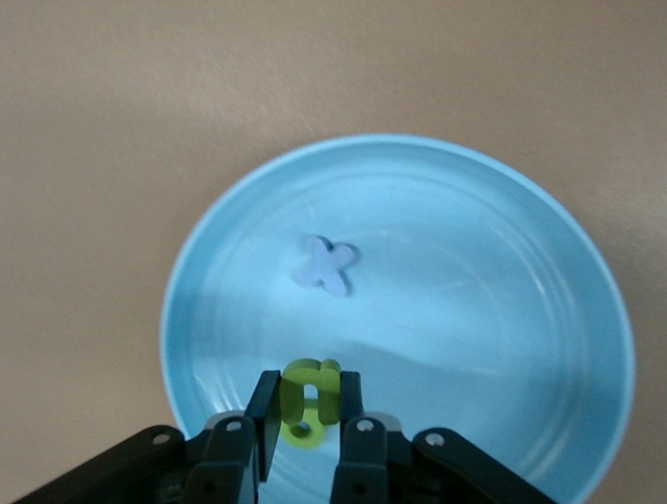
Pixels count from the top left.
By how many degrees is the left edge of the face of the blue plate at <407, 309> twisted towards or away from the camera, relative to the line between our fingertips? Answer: Away by 9°
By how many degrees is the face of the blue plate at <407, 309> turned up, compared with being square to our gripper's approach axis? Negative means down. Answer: -6
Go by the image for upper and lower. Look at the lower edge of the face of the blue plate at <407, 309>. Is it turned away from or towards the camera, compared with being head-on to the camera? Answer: Away
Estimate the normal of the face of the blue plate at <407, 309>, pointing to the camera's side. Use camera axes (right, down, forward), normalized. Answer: (-0.15, 0.18, -0.97)
